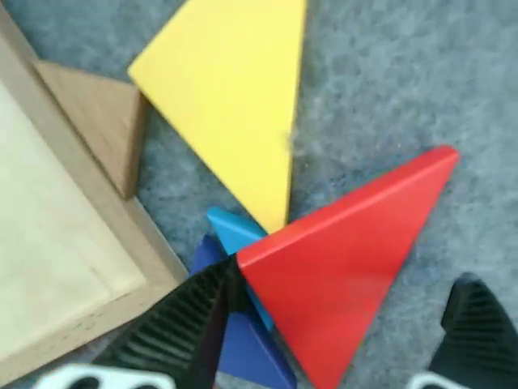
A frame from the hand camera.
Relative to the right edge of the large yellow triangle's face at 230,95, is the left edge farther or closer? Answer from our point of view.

Farther.

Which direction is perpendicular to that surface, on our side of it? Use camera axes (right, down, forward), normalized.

[-0.15, 0.33, -0.93]

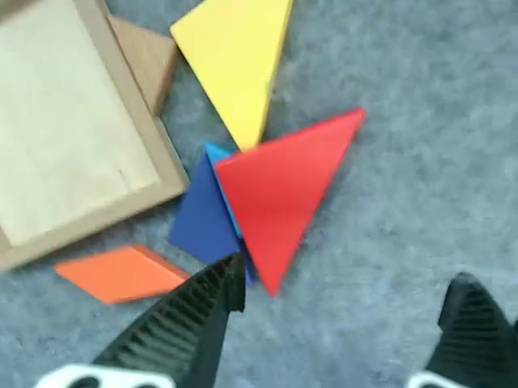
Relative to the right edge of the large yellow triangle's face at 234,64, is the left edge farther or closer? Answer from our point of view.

Farther.

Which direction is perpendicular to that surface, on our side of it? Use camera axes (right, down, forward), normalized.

[-0.19, 0.21, -0.96]

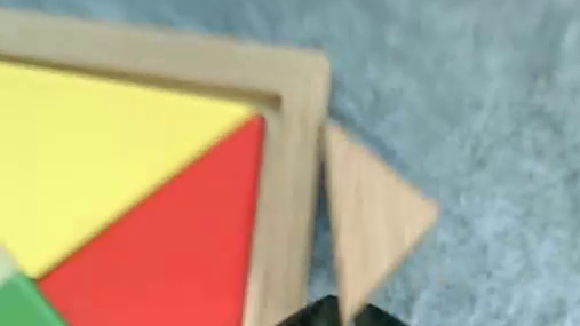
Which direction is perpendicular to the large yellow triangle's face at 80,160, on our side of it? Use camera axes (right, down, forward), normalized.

[-0.17, 0.04, -0.98]

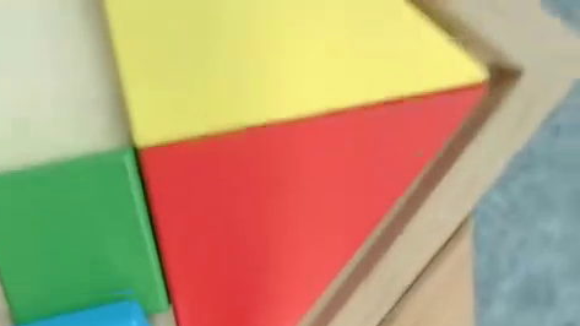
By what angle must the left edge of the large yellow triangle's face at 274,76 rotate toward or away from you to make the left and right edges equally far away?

Turn it 7° away from me.

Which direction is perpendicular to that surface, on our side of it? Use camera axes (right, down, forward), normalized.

[0.14, 0.15, -0.98]

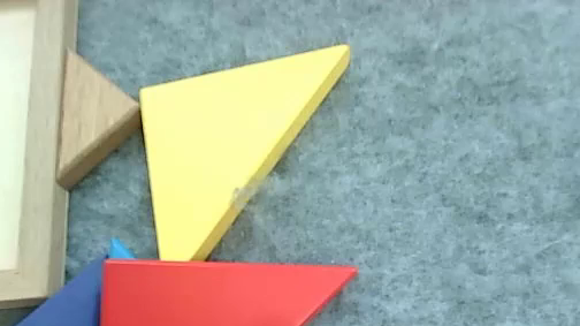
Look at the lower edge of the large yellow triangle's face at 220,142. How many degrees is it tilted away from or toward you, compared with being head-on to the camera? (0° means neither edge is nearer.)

30° toward me.

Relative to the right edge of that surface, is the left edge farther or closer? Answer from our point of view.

Farther.

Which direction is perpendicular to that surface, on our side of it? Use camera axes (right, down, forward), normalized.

[-0.10, -0.46, -0.88]

